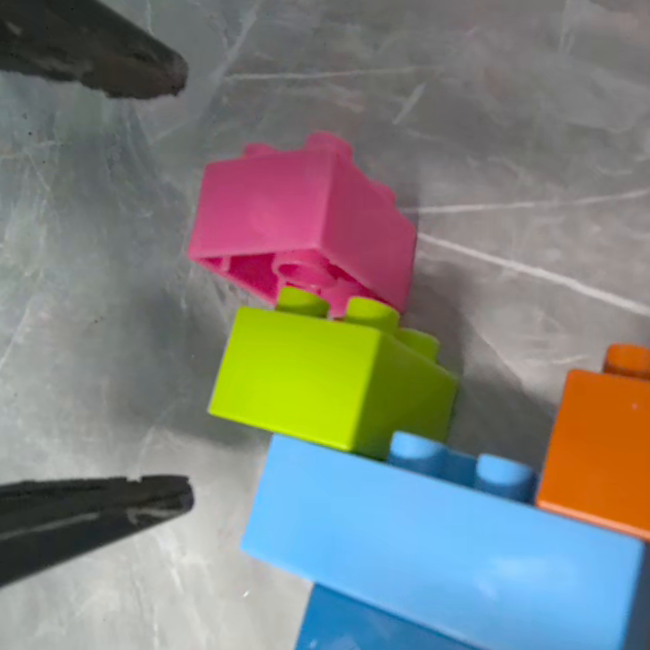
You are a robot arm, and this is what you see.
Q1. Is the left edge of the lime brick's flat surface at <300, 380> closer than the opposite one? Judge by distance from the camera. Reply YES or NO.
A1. NO

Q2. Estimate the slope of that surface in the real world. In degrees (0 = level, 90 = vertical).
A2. 4 degrees

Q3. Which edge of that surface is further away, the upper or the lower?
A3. upper

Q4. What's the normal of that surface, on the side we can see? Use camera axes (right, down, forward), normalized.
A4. x=-0.52, y=-0.36, z=-0.77

